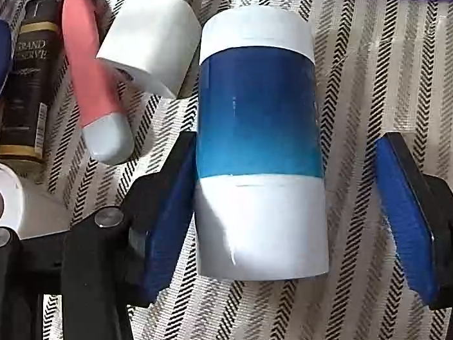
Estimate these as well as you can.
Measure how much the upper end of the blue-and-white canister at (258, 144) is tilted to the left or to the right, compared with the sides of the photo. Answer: 1° to the left
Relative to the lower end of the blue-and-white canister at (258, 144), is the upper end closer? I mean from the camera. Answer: no
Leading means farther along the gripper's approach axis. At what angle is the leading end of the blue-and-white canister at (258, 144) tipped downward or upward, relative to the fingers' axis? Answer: 50° upward
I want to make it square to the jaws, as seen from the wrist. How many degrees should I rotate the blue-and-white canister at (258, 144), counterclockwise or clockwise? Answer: turn it 3° clockwise
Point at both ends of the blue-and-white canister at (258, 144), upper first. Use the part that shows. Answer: (256, 5) and (263, 281)
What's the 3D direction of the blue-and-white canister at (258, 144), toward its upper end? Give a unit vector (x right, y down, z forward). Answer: (0.00, -0.99, 0.11)
